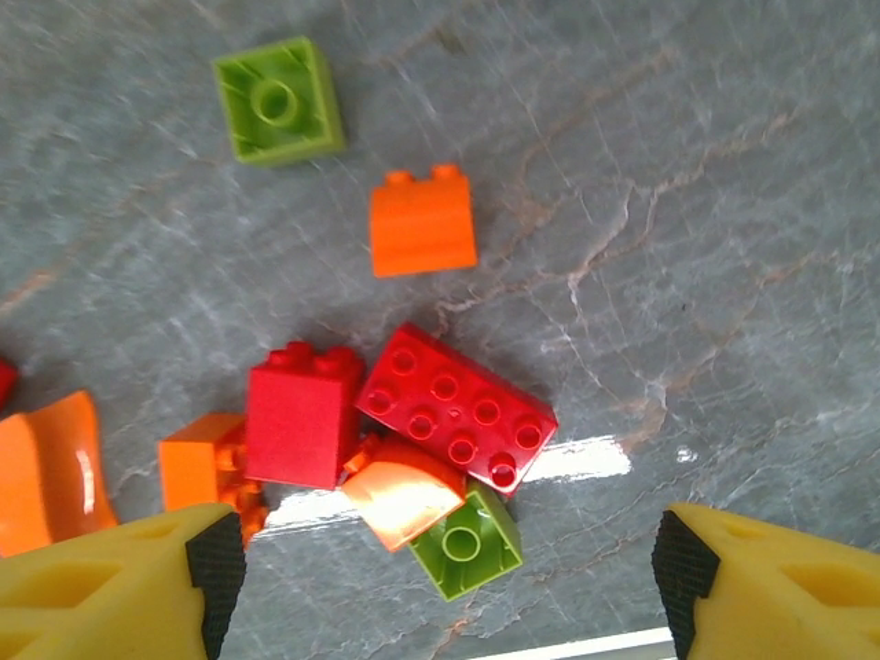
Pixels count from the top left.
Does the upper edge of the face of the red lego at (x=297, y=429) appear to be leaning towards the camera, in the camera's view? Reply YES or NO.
YES
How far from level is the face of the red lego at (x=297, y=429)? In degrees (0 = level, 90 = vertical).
1 degree
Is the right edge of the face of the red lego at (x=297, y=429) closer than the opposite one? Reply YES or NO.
YES
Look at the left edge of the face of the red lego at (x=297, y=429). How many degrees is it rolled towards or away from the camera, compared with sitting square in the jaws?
4 degrees away
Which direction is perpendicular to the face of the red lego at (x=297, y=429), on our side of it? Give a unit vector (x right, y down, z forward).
(-0.08, 0.16, -0.98)
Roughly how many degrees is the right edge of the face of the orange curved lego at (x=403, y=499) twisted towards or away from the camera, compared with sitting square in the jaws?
6 degrees towards
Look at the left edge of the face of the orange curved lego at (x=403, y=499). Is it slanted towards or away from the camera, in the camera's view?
away
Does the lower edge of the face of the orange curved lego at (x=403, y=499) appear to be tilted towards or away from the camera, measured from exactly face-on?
away
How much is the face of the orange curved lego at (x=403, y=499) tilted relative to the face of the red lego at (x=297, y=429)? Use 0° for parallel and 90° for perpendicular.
3 degrees
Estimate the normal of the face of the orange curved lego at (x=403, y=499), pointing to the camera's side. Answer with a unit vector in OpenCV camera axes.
(-0.11, 0.13, -0.99)
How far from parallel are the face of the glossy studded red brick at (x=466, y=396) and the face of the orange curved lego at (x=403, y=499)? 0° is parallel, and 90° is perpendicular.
3 degrees
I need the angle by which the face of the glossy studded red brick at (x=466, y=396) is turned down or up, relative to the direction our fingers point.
21 degrees up
